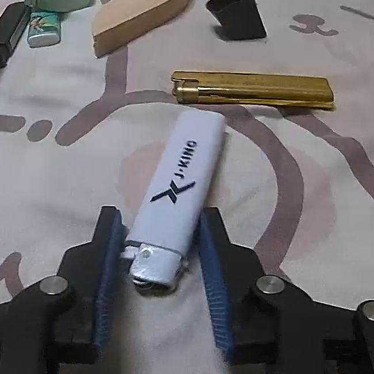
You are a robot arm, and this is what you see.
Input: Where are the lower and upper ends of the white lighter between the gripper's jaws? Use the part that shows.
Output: (x=144, y=288) and (x=204, y=108)
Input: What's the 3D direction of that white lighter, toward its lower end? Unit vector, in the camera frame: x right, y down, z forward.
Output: [-0.25, 0.80, -0.54]
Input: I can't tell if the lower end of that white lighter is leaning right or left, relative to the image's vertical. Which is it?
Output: left
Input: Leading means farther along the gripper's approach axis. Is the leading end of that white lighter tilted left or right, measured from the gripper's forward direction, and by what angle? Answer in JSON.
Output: {"direction": "right", "degrees": 20}
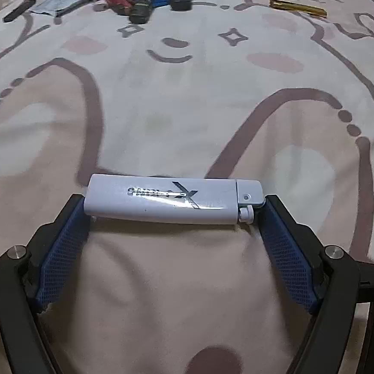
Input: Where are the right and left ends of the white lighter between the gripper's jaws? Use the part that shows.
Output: (x=264, y=202) and (x=84, y=194)
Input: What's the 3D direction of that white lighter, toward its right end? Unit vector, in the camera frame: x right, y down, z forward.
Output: [1.00, 0.04, -0.04]
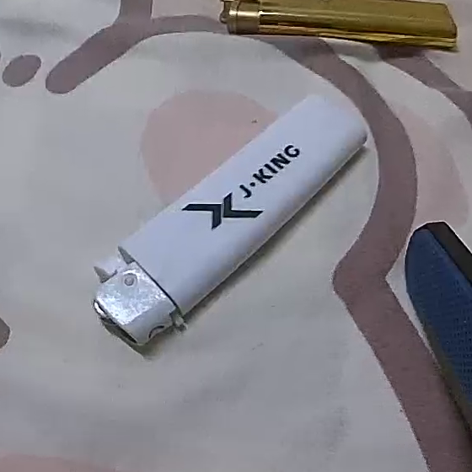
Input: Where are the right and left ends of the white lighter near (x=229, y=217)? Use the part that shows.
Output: (x=347, y=102) and (x=106, y=324)
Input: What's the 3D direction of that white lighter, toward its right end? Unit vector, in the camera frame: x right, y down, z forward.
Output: [0.68, -0.65, 0.34]
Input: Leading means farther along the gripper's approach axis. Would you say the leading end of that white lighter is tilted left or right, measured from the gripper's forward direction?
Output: right
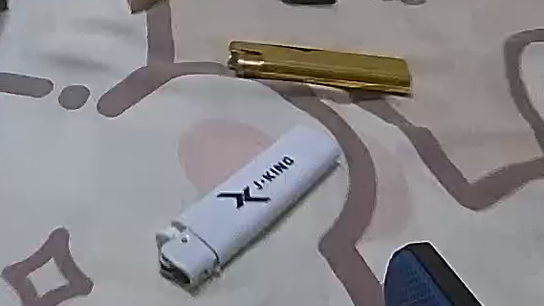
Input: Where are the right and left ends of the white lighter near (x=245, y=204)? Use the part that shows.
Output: (x=327, y=132) and (x=161, y=273)
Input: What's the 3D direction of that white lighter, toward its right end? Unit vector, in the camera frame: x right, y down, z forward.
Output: [0.61, -0.51, 0.61]
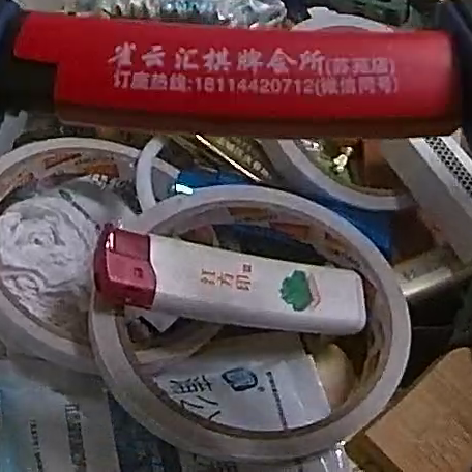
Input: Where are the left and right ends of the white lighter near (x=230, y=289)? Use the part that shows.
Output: (x=93, y=258) and (x=368, y=307)
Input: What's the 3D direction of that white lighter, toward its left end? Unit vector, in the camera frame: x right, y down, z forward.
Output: [-0.90, -0.21, -0.38]
